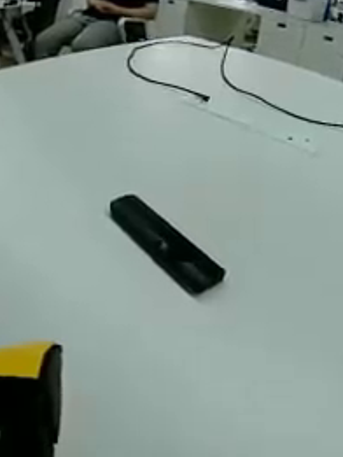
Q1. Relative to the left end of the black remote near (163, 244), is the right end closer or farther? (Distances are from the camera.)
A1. closer

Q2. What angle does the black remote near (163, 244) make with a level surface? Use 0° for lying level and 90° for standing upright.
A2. 0°

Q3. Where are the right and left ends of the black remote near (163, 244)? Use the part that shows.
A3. (213, 288) and (115, 199)

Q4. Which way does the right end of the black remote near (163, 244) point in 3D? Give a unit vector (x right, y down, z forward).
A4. (0.63, 0.54, -0.56)

